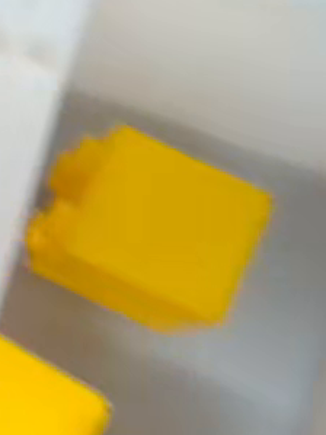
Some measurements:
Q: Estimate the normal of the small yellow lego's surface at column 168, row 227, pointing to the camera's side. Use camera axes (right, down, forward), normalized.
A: x=0.35, y=-0.15, z=-0.92
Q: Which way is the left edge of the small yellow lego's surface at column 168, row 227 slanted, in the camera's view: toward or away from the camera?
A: Toward.
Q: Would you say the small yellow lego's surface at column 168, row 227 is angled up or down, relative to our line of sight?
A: Up.
